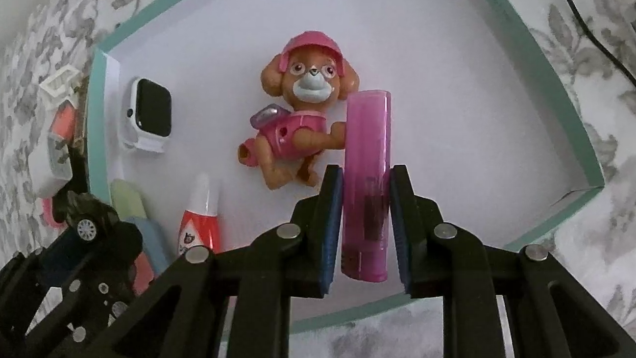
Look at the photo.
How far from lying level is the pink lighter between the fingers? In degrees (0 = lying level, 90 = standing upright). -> 6 deg
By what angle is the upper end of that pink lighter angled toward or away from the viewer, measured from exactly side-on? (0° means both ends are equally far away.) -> toward by 3 deg
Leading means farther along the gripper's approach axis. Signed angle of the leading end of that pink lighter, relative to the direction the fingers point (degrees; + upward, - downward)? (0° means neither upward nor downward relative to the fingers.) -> 61
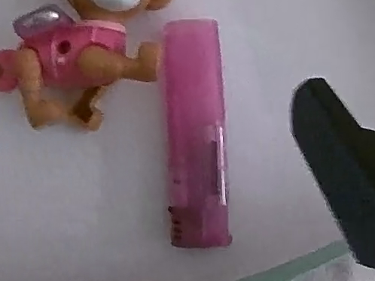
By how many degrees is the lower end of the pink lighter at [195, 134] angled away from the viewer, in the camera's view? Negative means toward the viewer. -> -4
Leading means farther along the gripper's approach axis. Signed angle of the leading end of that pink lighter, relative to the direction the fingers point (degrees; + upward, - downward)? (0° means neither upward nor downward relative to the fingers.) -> 49
